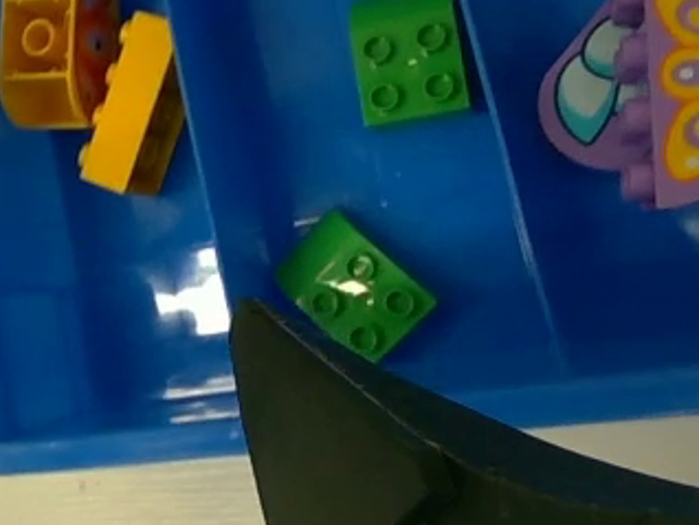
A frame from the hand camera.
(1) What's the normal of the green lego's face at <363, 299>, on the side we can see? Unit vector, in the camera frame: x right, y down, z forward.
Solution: [-0.18, -0.05, -0.98]
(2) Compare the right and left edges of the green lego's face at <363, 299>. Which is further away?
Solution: left
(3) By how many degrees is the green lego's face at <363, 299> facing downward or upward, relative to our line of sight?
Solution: 1° up
